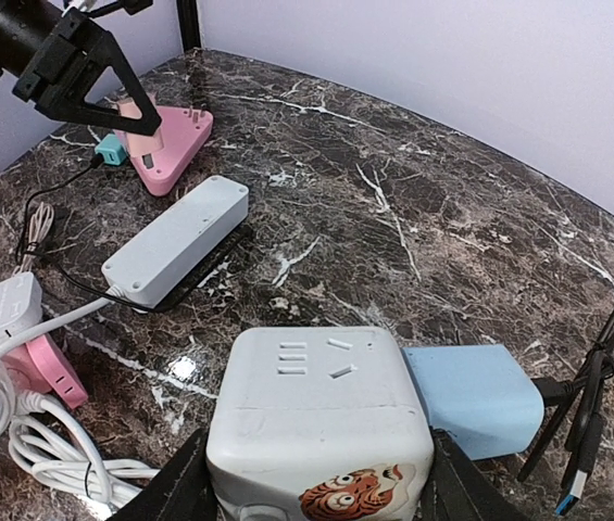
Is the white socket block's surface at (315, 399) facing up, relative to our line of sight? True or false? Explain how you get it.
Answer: Normal (right, down, forward): (0.00, -0.92, -0.38)
Result: true
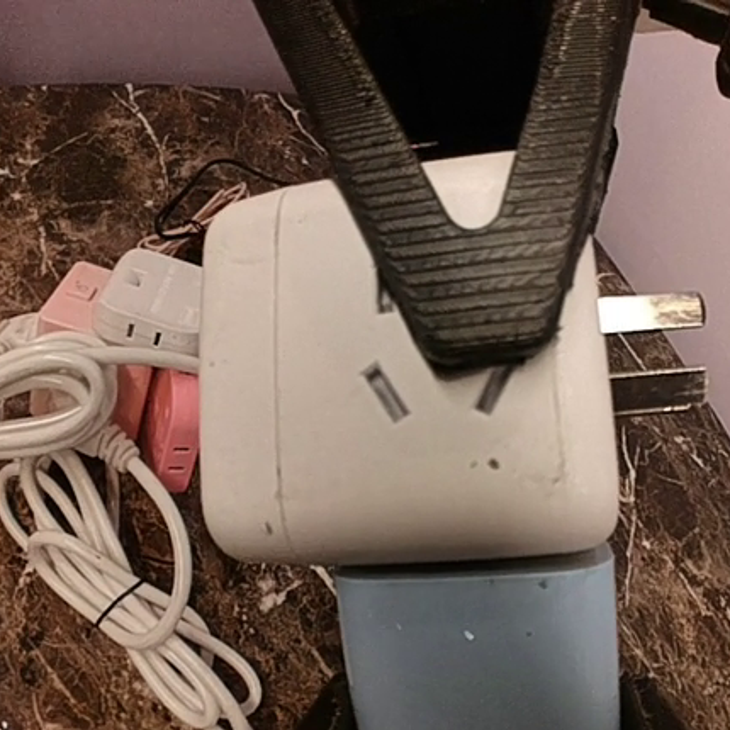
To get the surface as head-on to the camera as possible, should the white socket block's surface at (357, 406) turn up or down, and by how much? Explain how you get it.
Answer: Normal (right, down, forward): (-0.33, -0.19, -0.92)
Result: turn it 7° down
